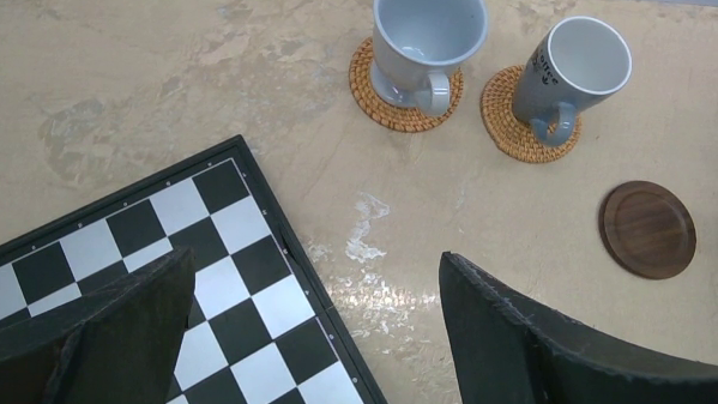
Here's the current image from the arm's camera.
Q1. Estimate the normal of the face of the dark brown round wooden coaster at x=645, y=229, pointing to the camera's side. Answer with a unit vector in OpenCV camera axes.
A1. (0.13, -0.25, -0.96)

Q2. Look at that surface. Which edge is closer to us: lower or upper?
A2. The lower edge

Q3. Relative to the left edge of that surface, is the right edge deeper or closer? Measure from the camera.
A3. Deeper

